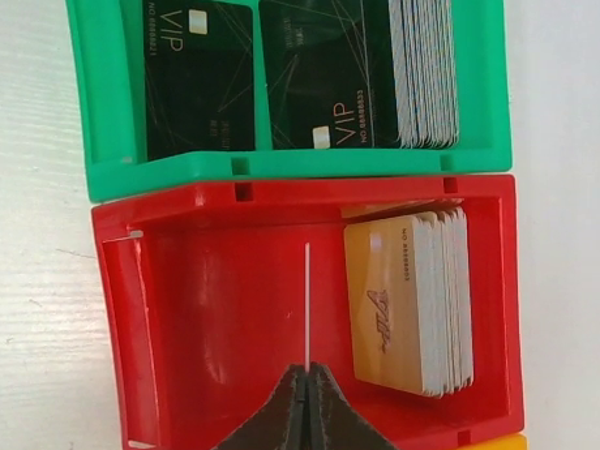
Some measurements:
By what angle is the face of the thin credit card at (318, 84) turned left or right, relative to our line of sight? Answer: left by 22°
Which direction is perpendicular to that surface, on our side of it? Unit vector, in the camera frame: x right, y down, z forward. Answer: (-0.40, -0.07, -0.92)
